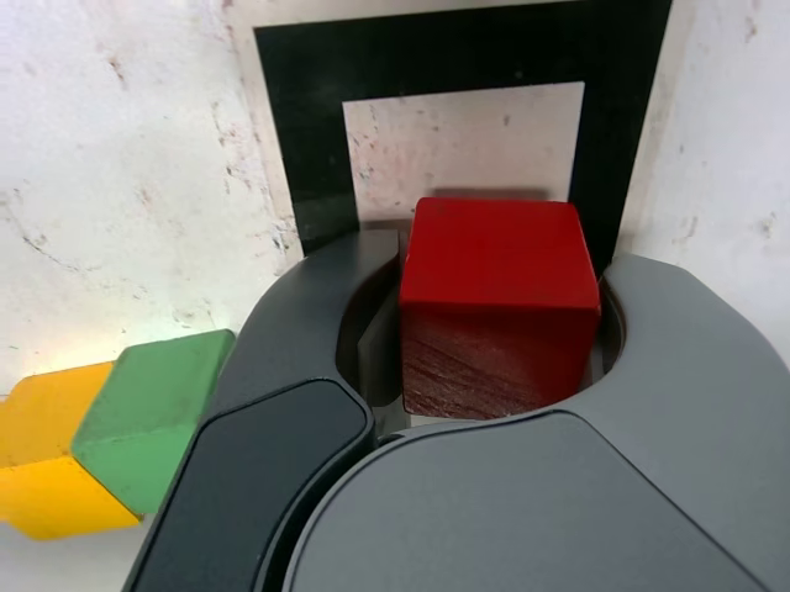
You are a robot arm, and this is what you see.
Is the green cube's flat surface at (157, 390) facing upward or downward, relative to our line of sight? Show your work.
Normal (right, down, forward): x=-0.19, y=-0.71, z=-0.67
Result: Up.
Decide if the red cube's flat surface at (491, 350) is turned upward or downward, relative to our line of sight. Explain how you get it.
Normal (right, down, forward): x=-0.14, y=0.56, z=-0.82
Result: Down.
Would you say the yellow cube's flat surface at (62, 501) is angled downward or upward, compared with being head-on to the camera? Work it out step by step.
Normal (right, down, forward): x=0.06, y=0.60, z=-0.80
Result: Down.
